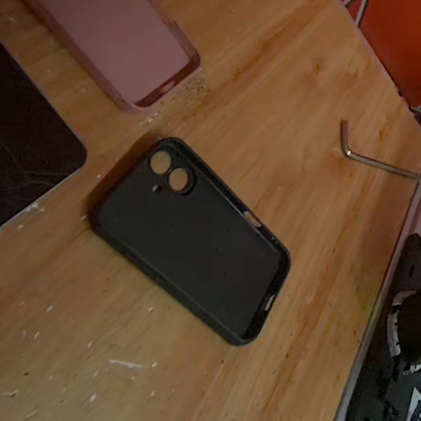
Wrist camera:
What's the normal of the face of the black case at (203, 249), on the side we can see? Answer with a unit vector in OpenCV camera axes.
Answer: (0.64, -0.20, -0.74)
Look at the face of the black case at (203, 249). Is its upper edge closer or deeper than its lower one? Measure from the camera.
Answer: Deeper.
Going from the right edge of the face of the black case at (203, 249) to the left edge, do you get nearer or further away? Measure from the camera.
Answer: Nearer.
